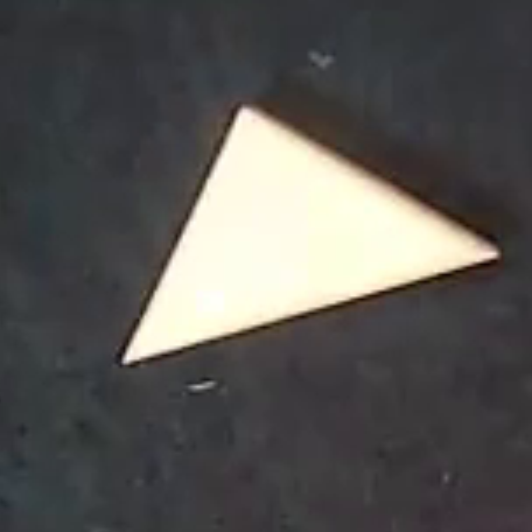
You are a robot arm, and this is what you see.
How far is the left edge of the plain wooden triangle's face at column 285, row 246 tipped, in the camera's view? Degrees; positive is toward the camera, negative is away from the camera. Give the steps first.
Normal (right, down, forward): [-0.17, 0.22, -0.96]
Result: -10
